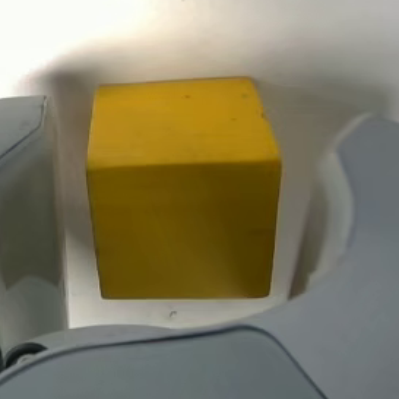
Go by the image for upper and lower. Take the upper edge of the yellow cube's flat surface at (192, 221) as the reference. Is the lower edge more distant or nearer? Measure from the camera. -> more distant
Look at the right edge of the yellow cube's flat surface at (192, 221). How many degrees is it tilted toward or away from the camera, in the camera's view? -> away from the camera by 6°
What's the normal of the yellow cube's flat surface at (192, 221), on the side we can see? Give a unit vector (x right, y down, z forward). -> x=0.10, y=0.51, z=-0.85
